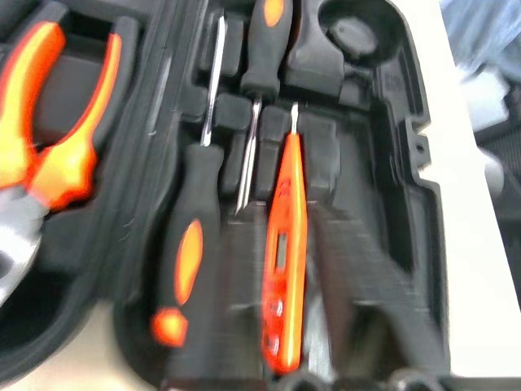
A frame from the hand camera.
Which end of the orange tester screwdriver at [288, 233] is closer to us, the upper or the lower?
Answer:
The lower end.
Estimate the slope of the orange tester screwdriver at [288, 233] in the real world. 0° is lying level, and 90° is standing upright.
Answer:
1°.
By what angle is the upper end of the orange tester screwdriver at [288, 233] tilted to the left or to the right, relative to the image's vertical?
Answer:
To the right by 3°.
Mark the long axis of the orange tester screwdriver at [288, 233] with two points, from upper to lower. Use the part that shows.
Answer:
[294, 103] and [282, 373]
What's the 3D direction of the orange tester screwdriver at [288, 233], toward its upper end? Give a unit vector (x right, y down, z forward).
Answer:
(0.08, -0.91, 0.42)
